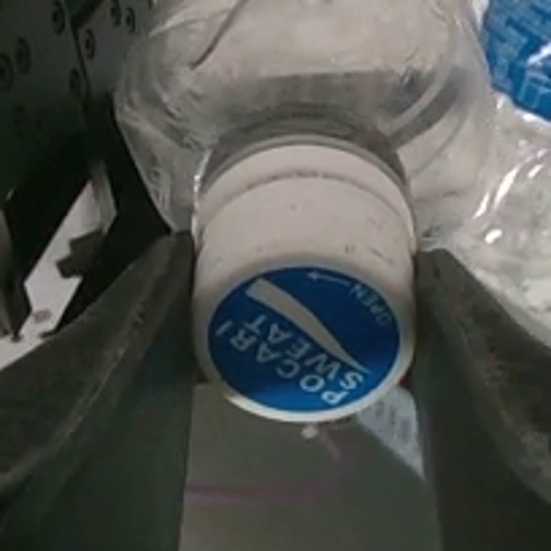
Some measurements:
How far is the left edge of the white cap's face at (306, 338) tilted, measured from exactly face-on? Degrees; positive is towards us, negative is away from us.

-2

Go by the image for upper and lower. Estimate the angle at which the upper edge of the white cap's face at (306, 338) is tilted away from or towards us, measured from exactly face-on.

36° towards us.

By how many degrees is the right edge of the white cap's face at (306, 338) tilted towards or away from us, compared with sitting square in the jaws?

1° towards us.

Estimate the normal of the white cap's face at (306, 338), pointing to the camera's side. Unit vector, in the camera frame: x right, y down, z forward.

x=-0.05, y=0.55, z=-0.84

